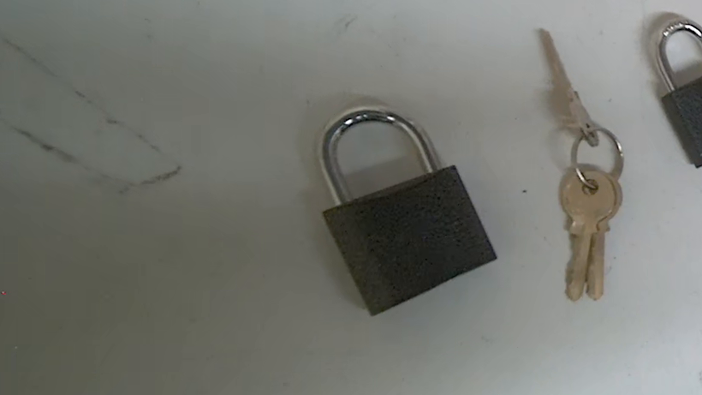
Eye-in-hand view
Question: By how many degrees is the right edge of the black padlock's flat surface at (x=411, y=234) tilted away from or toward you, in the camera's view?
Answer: Away by 3°

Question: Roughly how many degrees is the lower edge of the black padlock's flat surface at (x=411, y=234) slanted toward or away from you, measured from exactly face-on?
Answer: Toward by 5°

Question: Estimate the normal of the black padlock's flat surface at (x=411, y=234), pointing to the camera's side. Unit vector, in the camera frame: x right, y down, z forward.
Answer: x=-0.01, y=-0.14, z=-0.99

